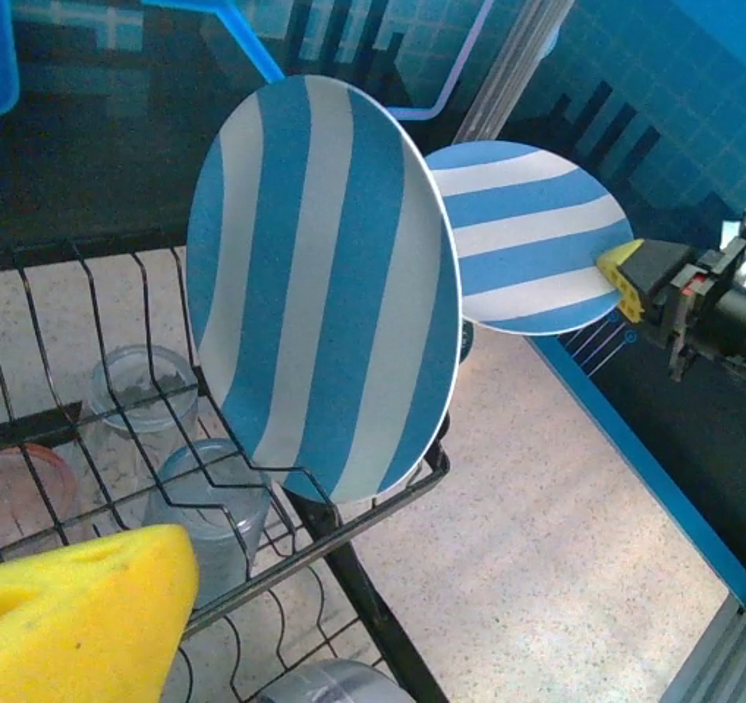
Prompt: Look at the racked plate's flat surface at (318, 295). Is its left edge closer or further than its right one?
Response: Further

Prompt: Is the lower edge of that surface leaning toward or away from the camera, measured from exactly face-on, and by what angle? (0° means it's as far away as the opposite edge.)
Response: 8 degrees away

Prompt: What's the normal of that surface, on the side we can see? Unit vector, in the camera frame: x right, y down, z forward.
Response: [-0.72, 0.15, -0.68]

